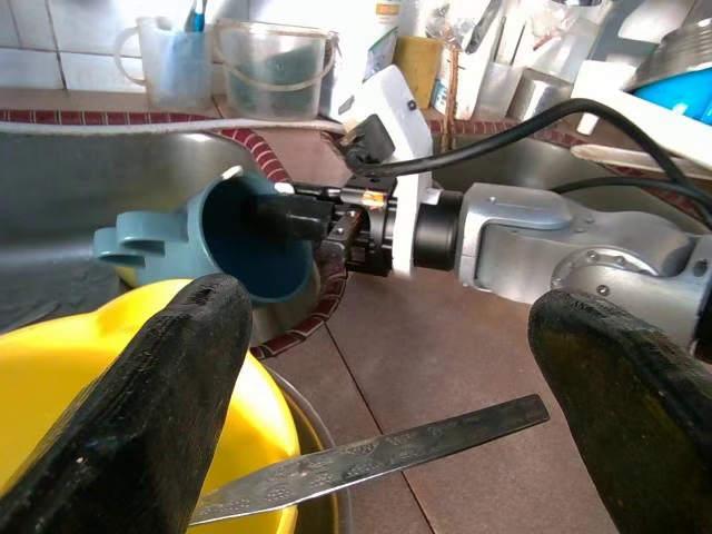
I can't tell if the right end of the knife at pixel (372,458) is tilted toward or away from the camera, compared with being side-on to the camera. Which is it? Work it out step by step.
Ends: right (544,406); left (189,511)
Axis, left to right (right, down, forward): x=0.94, y=-0.32, z=-0.09
Result: Toward the camera
